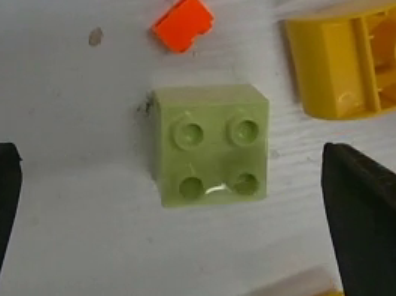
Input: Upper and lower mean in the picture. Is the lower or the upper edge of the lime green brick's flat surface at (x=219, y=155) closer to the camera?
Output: Upper.
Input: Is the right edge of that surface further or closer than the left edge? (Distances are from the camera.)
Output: Further.
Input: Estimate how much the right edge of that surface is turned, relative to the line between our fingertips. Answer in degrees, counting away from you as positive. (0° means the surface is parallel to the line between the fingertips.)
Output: 7
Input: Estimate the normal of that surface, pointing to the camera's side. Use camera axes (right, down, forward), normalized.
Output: (0.13, 0.29, -0.95)
